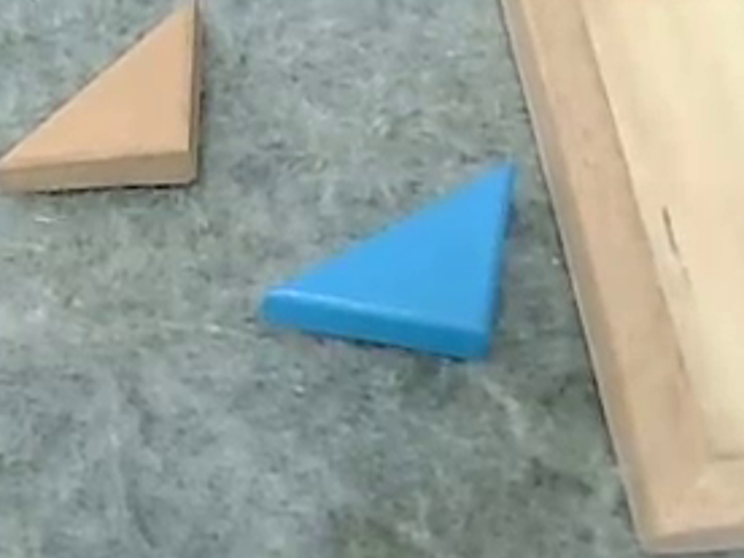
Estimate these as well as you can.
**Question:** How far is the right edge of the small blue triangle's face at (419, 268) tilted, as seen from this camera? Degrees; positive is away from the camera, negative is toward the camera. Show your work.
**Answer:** Normal (right, down, forward): x=0.05, y=-0.56, z=-0.83
Result: 6

